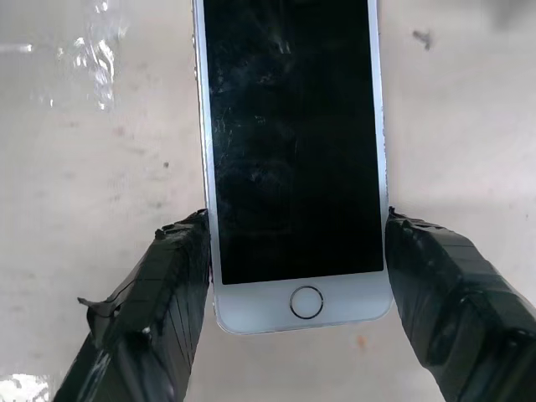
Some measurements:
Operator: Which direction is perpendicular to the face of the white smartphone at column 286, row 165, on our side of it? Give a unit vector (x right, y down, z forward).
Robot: [0.05, 0.03, -1.00]
